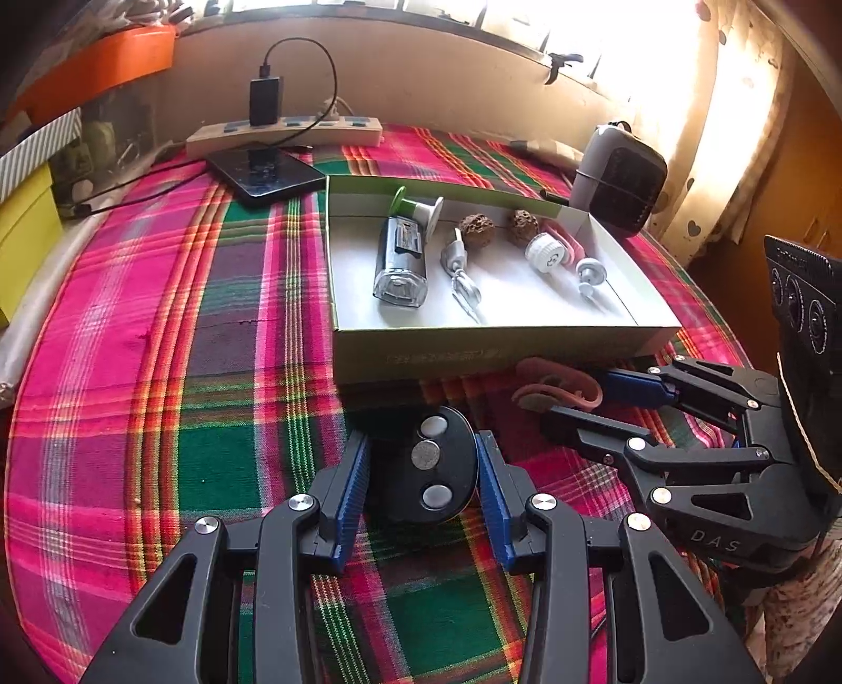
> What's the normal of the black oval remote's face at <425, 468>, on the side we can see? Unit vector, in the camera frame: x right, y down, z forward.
x=-0.22, y=-0.54, z=-0.81
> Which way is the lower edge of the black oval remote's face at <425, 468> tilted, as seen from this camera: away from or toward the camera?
Toward
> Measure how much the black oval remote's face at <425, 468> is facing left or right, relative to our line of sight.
12 degrees left
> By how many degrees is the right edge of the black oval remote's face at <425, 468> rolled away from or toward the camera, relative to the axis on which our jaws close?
13 degrees toward
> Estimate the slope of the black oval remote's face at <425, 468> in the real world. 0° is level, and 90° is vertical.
26 degrees
